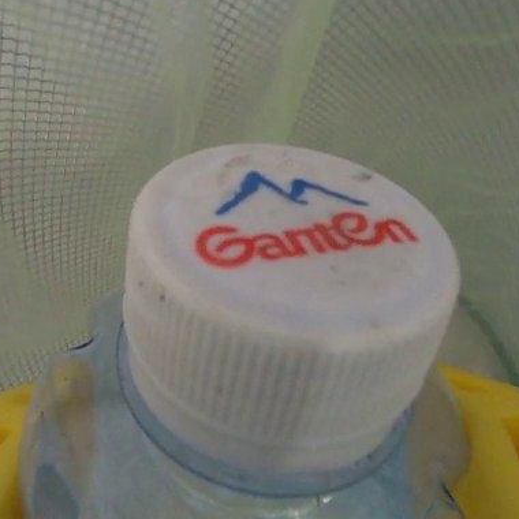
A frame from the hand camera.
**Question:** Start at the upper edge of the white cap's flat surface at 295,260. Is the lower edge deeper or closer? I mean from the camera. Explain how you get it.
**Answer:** Normal (right, down, forward): (0.15, -0.70, -0.70)
Result: Closer

